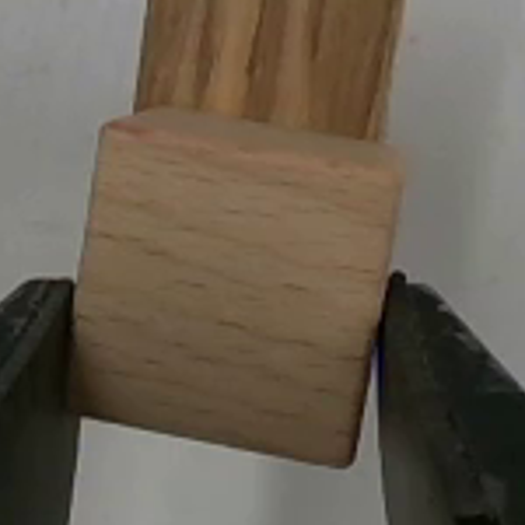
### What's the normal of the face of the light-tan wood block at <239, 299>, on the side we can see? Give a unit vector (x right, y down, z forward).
[-0.12, 0.22, -0.97]

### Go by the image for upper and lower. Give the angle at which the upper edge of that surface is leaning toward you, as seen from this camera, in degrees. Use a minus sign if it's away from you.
14

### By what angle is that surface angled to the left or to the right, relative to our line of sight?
to the left by 8°

